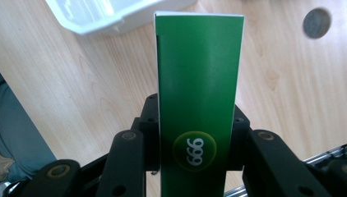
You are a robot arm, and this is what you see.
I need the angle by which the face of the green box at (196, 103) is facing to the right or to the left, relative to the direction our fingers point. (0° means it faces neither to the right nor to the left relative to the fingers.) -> 0 degrees.
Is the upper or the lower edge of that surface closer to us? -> Upper.
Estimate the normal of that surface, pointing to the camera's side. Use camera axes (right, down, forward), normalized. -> x=0.01, y=0.29, z=-0.96
